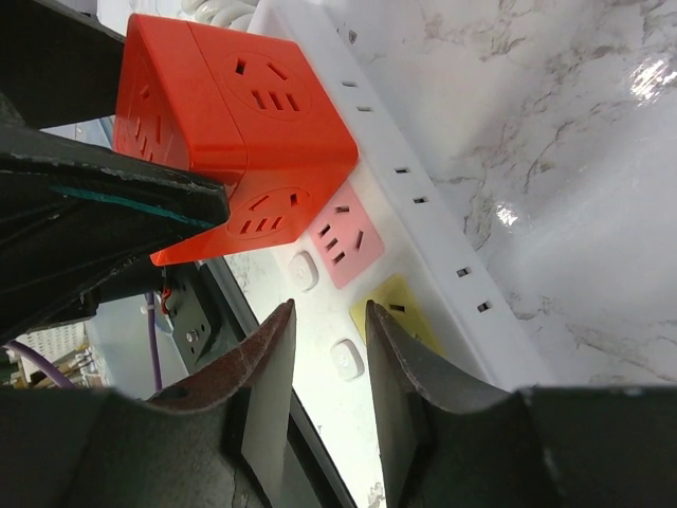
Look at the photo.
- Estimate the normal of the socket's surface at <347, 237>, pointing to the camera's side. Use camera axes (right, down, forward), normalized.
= [-0.73, 0.18, -0.66]
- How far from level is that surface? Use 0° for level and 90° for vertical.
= 0°
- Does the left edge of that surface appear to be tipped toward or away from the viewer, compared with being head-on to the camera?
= away
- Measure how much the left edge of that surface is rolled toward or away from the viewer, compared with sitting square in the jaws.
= away by 48°
